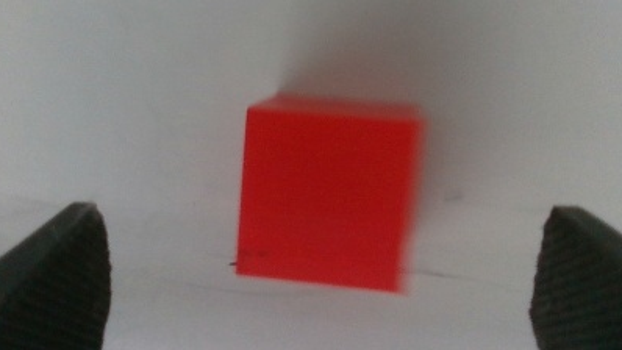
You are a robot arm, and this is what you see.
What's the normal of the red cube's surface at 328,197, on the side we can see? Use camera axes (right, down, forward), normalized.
(-0.11, 0.22, -0.97)
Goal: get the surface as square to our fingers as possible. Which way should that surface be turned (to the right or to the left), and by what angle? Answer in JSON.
{"turn": "right", "degrees": 9}
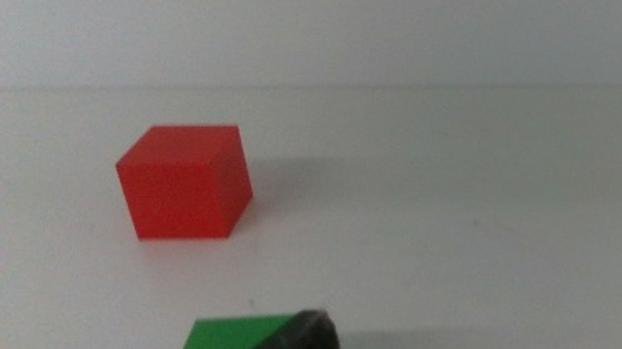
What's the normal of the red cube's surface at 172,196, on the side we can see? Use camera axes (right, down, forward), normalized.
(-0.15, 0.46, -0.88)
